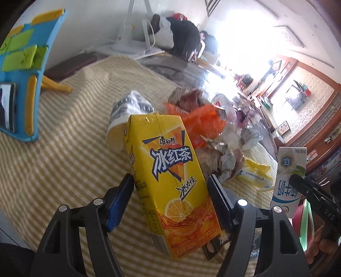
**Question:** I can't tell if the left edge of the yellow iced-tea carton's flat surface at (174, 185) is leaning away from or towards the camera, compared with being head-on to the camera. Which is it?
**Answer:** Towards.

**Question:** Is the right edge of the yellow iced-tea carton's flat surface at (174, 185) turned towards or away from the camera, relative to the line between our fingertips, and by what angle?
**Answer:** 23 degrees away.

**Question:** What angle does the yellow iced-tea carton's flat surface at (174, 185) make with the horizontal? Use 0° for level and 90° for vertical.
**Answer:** 11 degrees.

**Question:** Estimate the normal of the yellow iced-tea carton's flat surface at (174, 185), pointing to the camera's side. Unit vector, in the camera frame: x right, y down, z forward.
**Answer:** (0.41, -0.43, -0.80)

